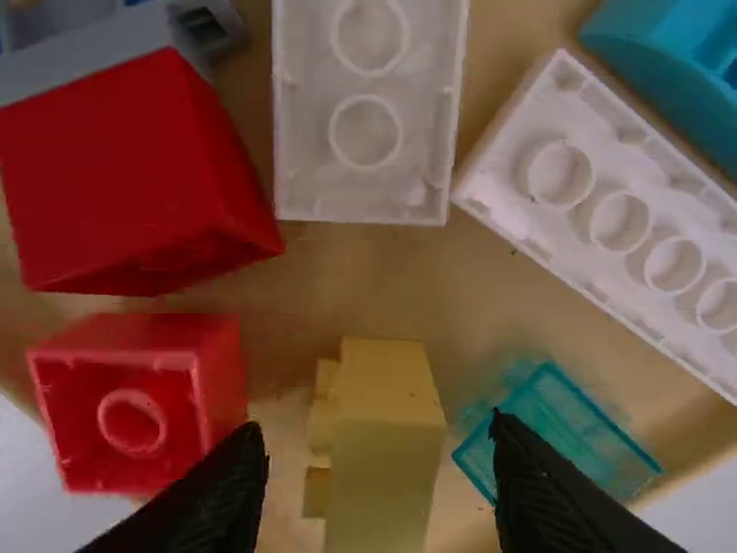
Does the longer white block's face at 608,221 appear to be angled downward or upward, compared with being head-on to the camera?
Down.
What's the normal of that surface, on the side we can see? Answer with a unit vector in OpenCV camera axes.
x=-0.02, y=0.35, z=-0.94
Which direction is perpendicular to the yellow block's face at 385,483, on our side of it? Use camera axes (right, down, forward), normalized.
x=0.04, y=0.29, z=-0.96
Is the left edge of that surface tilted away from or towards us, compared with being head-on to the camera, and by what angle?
Towards by 6°.
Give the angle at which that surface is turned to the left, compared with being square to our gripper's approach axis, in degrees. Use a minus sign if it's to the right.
-4
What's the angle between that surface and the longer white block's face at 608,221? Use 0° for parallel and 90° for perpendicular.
5°.
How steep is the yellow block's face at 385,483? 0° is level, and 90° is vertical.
1°.
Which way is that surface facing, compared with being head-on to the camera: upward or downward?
Down.
